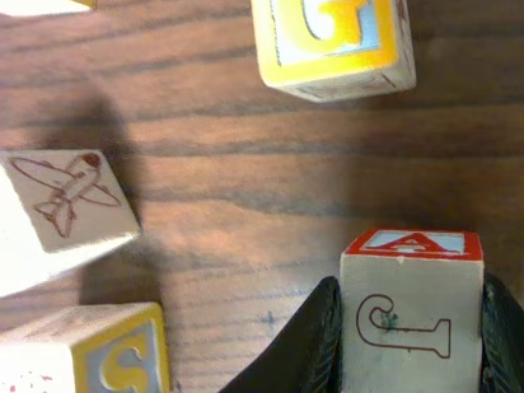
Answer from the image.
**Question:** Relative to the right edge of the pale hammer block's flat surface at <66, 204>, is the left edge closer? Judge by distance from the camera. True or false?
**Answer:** True.

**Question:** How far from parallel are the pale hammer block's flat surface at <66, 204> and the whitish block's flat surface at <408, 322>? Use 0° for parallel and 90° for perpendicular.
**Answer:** 86 degrees.

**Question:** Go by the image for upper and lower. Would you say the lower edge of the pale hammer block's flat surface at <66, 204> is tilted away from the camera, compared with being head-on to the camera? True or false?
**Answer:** False.

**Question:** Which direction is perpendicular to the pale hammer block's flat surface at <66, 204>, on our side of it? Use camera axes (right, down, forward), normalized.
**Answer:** [0.78, -0.45, -0.43]

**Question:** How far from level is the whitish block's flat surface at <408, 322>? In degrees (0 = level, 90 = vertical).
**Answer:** 6 degrees.

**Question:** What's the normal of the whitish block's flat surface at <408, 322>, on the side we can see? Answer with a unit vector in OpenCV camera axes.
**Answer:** [-0.40, 0.03, -0.92]

